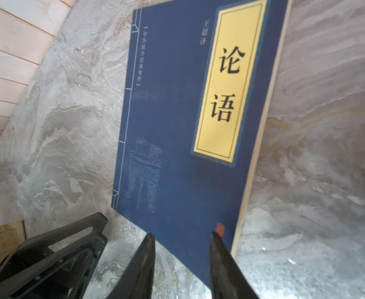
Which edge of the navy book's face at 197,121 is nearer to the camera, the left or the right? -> the right edge
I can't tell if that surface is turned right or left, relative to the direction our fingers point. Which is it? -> left
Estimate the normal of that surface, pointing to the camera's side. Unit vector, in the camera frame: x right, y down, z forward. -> [-0.58, 0.04, -0.82]
